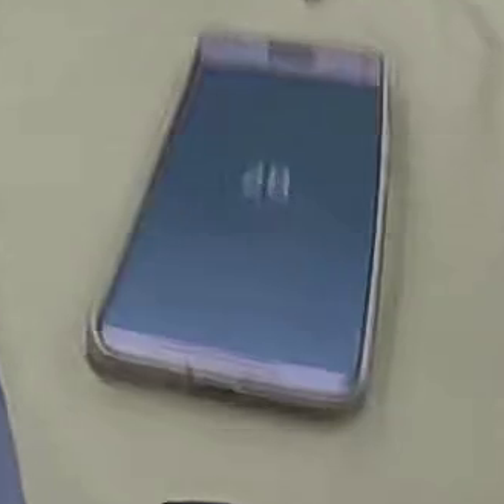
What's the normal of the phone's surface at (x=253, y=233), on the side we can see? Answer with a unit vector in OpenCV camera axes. (0.11, -0.69, -0.72)
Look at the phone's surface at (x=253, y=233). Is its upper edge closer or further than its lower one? further
